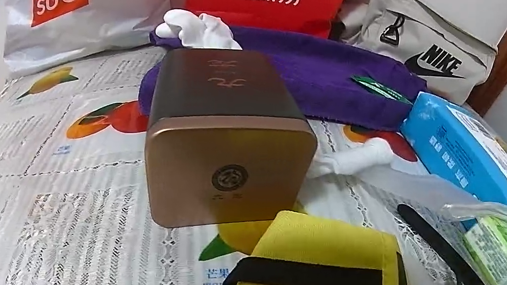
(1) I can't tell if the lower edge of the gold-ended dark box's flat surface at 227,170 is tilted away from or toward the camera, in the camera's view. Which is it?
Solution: Away from the camera.
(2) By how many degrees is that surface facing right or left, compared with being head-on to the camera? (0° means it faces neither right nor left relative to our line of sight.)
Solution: Right by 11 degrees.
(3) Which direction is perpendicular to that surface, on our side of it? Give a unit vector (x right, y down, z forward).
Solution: [0.20, 0.54, -0.82]
